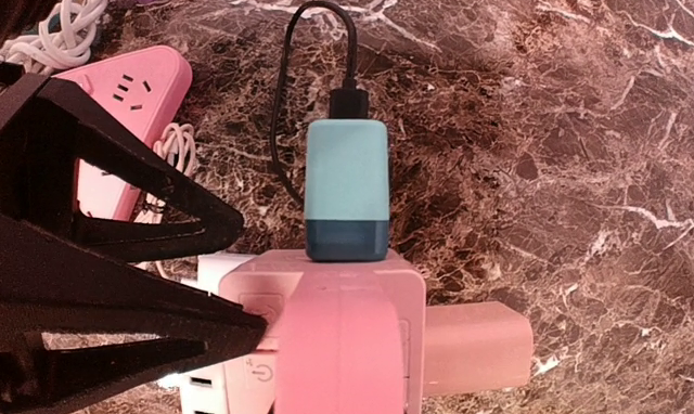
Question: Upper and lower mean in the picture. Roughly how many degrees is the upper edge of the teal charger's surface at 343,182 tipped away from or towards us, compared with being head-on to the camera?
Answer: 8° away

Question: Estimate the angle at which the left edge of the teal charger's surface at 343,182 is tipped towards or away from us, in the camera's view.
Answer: 1° away

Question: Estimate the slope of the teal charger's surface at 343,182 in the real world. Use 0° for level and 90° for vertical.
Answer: 4°

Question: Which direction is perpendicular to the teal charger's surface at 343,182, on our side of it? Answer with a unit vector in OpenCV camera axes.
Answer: x=-0.01, y=-0.08, z=-1.00

